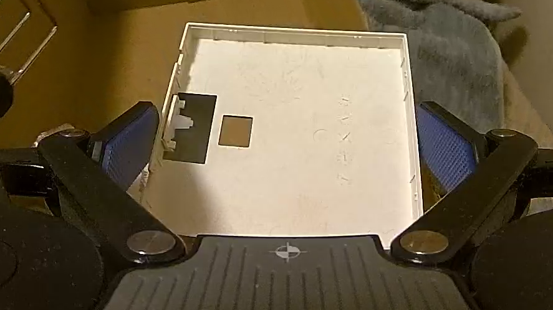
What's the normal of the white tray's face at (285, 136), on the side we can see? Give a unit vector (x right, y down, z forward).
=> [-0.03, -0.38, -0.92]
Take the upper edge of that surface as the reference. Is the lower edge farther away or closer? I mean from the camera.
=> closer
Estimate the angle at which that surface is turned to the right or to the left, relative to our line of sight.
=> left by 1 degree
